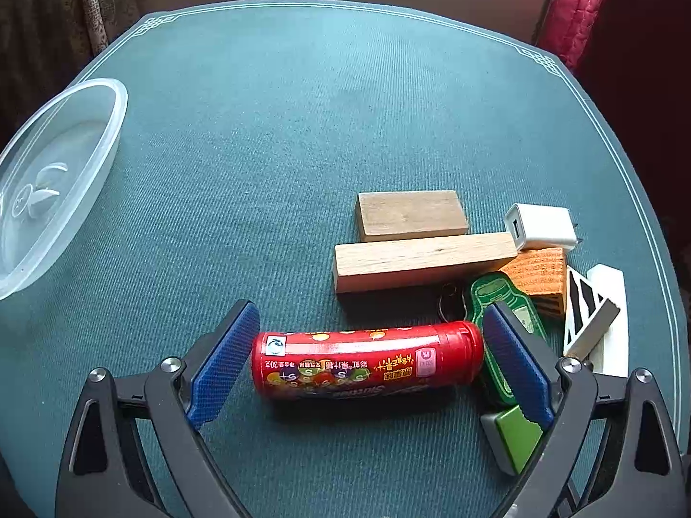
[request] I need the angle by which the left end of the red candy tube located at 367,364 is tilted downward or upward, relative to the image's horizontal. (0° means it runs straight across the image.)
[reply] 3° down
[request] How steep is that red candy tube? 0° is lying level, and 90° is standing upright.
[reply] 4°
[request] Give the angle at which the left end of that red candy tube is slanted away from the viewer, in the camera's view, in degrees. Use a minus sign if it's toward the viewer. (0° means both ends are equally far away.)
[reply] -4
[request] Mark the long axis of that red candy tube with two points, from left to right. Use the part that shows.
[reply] 250,363 and 484,350
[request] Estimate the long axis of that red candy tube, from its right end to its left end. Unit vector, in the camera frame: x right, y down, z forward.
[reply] x=-1.00, y=0.03, z=0.00
